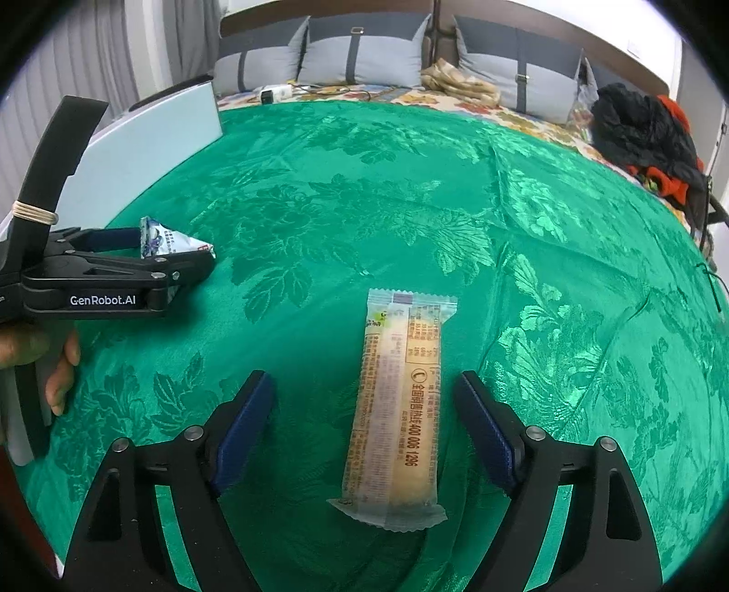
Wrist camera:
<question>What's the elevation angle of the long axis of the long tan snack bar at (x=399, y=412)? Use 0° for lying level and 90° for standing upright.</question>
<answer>0 degrees</answer>
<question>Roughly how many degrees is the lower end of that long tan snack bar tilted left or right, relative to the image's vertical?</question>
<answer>left by 6 degrees</answer>
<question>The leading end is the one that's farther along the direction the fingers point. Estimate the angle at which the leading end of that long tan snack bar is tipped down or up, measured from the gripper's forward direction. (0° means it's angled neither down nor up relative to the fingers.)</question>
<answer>up by 38 degrees</answer>
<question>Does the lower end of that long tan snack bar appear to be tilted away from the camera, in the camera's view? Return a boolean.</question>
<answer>false</answer>
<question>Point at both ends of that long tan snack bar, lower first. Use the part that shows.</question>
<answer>(x=383, y=530) and (x=408, y=290)</answer>
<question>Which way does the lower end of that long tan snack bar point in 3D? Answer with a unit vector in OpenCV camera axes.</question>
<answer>(-0.13, 0.77, -0.62)</answer>
